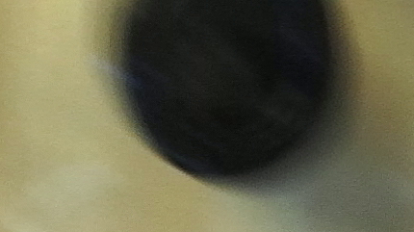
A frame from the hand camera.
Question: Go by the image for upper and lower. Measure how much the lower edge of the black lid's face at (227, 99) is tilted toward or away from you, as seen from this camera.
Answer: 0 deg.

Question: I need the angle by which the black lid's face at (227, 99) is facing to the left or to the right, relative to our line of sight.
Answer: To the left by 1 deg.

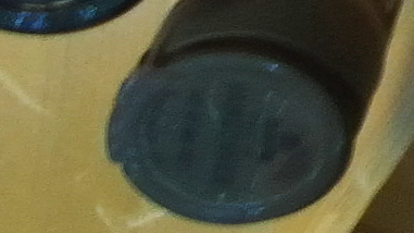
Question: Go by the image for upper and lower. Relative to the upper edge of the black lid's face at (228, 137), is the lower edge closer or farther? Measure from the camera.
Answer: Farther.

